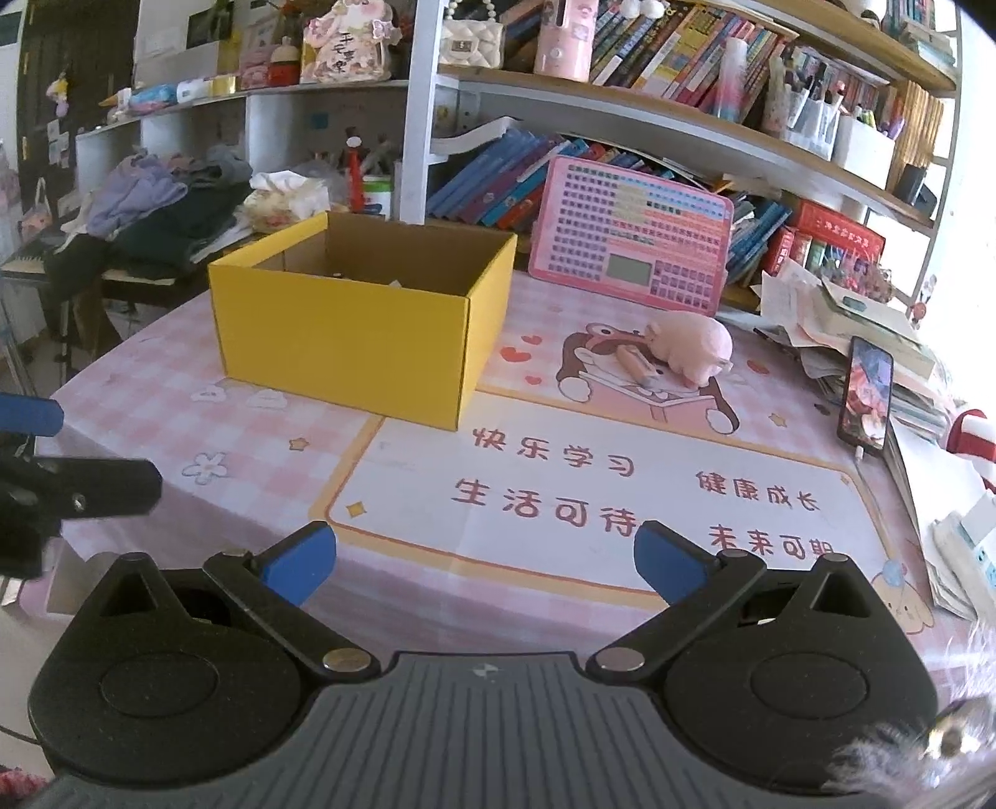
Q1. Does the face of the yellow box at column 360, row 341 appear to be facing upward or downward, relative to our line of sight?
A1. Downward.

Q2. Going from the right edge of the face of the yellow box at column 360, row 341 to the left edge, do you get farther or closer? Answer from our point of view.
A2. Farther.

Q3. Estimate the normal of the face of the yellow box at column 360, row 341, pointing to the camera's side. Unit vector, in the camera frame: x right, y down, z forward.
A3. [-0.18, 0.55, -0.82]

